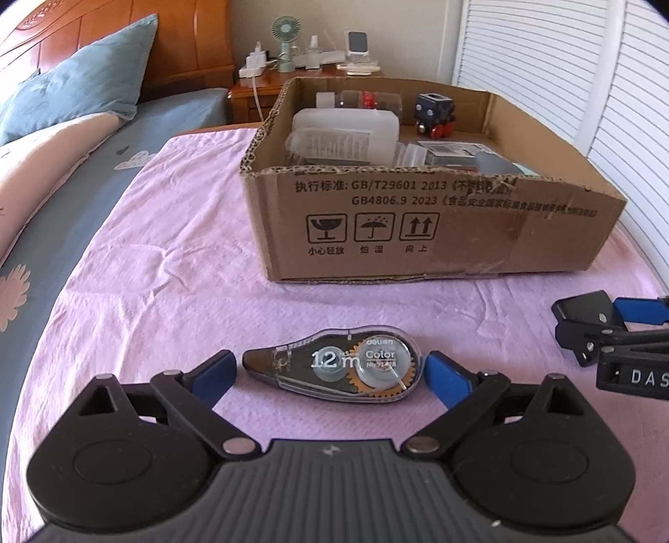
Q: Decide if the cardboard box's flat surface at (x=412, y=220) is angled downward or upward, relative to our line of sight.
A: Down
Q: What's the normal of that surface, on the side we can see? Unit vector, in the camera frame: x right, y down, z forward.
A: [0.05, 0.73, -0.68]
